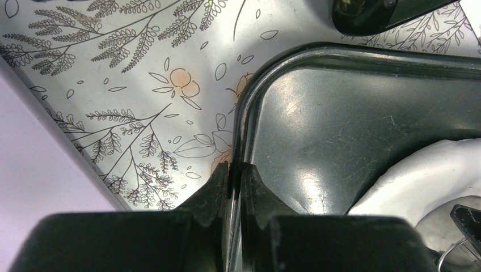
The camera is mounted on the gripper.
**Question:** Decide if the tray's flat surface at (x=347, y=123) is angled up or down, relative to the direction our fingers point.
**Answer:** up

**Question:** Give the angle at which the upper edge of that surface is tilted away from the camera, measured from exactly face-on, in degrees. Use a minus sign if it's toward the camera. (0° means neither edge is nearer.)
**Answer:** -31

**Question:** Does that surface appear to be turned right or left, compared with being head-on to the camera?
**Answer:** right

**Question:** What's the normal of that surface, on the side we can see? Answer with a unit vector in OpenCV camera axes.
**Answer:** x=0.10, y=0.50, z=-0.86

